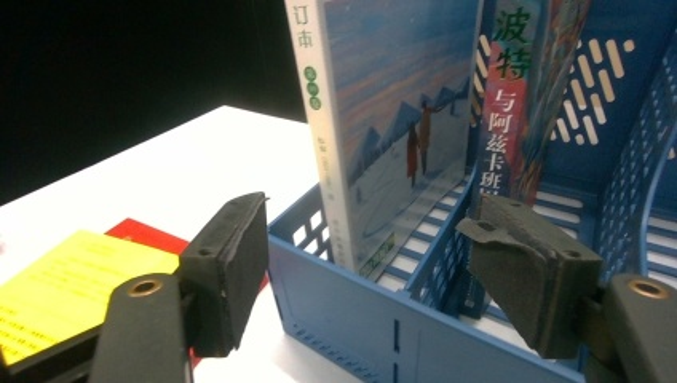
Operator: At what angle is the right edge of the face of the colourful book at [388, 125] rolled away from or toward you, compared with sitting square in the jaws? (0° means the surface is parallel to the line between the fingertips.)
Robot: away by 51°
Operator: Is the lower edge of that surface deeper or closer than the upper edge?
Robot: deeper
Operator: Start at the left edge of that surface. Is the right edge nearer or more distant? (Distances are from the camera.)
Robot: more distant
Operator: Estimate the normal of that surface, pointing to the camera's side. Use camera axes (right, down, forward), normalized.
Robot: (0.78, 0.25, -0.57)
